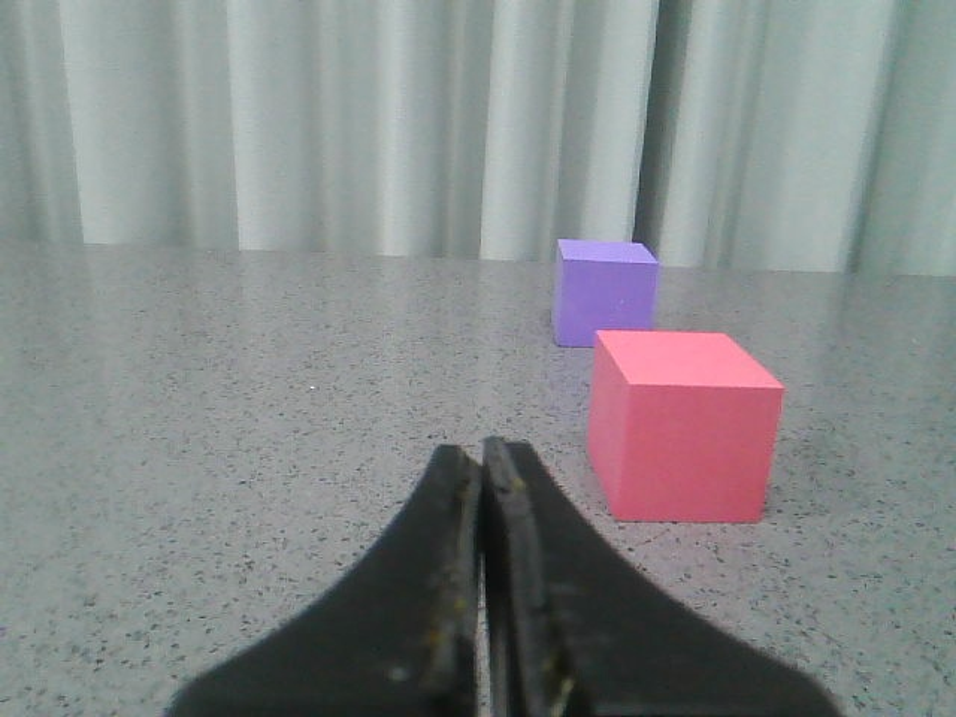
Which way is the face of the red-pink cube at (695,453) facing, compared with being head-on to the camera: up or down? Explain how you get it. Normal (right, down, forward): x=0.02, y=0.38, z=-0.92
Result: Down
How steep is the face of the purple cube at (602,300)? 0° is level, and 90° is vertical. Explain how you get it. Normal (right, down, forward): x=-0.03, y=0.38, z=-0.92
Up: x=0.04, y=-0.93, z=-0.37
Result: 89°
